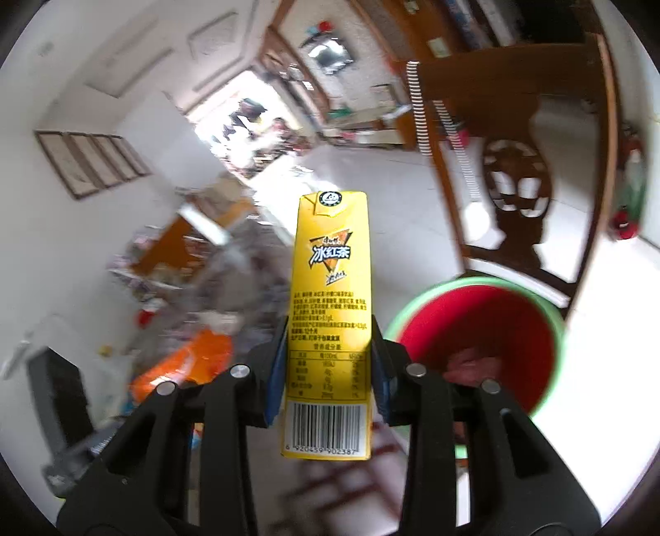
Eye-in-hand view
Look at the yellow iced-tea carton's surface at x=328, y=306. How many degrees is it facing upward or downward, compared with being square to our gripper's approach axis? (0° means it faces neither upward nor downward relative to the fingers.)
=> 40° up
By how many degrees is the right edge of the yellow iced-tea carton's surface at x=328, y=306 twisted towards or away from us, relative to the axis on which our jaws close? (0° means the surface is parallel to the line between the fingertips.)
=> 4° towards
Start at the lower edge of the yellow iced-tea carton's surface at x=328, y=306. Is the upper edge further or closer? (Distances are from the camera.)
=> further
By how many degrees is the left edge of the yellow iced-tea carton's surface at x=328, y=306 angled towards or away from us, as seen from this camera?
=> 4° away
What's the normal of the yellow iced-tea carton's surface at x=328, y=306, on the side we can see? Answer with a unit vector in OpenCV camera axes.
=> (-0.06, -0.39, -0.92)
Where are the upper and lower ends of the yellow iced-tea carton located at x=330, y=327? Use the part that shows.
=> x=330, y=190 and x=329, y=461
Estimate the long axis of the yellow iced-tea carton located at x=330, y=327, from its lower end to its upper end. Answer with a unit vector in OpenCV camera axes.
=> (0.01, -0.92, 0.39)
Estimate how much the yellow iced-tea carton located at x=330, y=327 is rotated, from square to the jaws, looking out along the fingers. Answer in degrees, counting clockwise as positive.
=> 1
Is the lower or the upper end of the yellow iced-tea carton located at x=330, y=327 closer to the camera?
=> lower
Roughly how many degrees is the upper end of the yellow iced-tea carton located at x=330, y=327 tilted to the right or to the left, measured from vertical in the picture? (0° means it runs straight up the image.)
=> 0°
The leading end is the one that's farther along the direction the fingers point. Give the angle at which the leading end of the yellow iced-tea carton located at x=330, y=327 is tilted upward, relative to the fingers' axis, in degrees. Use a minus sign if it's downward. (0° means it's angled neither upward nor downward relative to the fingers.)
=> 50
